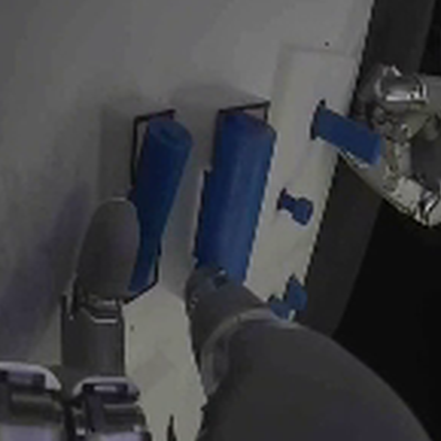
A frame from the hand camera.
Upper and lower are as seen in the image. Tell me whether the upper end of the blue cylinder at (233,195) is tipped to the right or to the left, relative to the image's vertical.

to the right

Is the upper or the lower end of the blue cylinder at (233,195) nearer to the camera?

the upper end

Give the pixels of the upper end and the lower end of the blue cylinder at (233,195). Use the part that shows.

(251,116) and (215,273)

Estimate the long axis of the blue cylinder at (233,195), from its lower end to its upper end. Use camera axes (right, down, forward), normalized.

[0.25, -0.88, -0.41]

